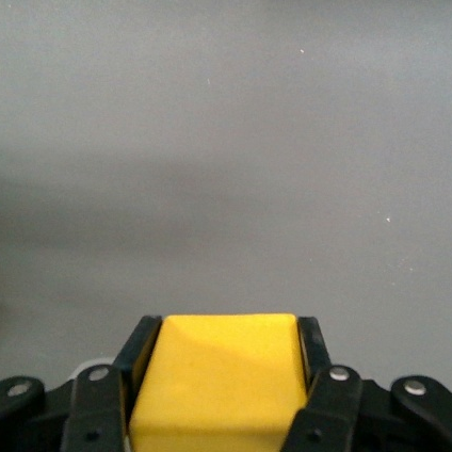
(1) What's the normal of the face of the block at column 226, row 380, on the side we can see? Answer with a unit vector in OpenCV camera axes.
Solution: x=-0.05, y=-0.92, z=-0.40
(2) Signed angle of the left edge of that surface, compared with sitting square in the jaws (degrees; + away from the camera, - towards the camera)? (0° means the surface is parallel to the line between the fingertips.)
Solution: 1
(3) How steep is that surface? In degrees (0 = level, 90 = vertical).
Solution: 88 degrees.
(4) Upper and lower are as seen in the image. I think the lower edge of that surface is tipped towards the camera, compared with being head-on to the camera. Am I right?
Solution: Yes.
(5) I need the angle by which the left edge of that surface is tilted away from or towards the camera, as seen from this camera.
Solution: Away by 5 degrees.
